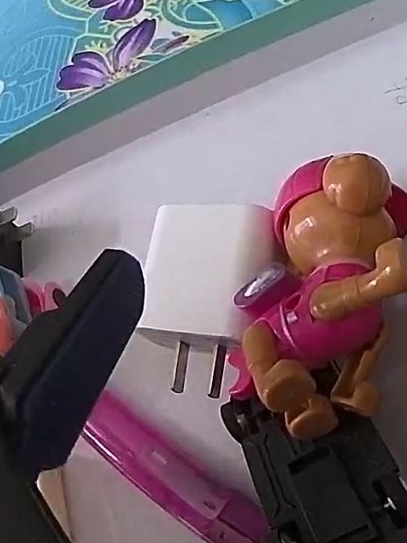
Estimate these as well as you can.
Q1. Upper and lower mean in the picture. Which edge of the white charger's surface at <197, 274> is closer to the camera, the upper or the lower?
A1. lower

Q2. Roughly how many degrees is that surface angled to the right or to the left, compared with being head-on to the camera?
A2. 27° left

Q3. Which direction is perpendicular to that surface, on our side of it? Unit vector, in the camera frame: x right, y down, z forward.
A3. [-0.41, -0.35, -0.84]

